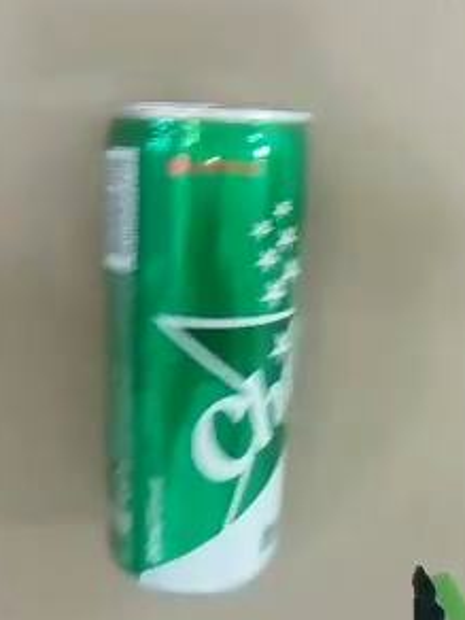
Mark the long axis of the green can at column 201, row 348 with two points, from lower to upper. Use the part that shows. column 194, row 592 and column 205, row 105
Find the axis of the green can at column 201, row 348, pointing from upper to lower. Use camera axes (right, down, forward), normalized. [-0.03, 0.96, 0.27]
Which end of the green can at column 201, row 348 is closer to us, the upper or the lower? The upper end
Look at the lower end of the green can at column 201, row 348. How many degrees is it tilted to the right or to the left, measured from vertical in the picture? To the left by 1°
